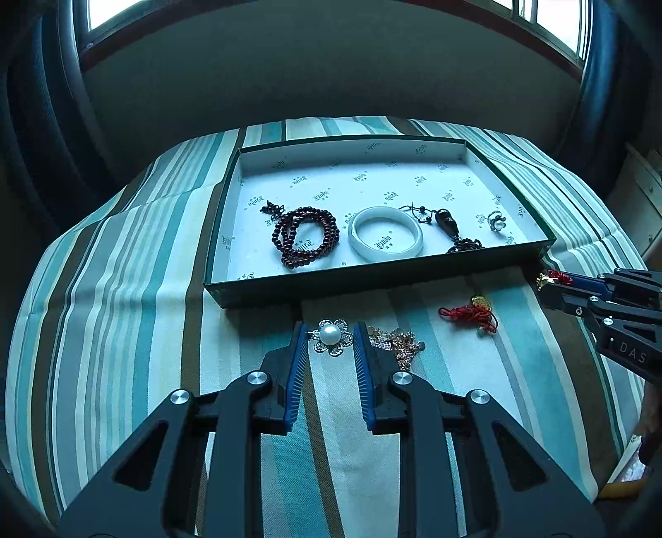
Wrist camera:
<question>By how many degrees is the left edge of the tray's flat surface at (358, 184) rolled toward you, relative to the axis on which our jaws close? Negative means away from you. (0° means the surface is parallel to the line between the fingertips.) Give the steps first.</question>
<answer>Normal (right, down, forward): (-0.01, -0.60, -0.80)
Line between the fingertips: (1.00, 0.01, 0.01)
Result: -1</answer>
